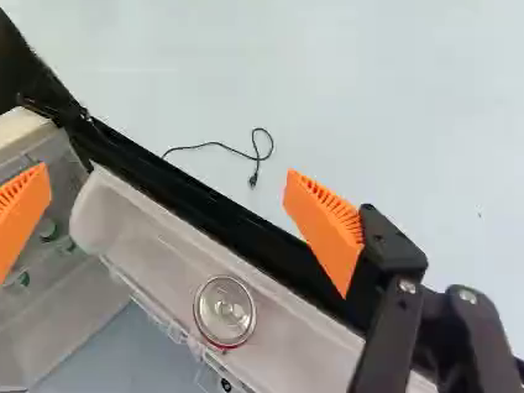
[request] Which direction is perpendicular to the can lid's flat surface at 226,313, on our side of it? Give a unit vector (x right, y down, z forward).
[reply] x=0.13, y=-0.34, z=-0.93
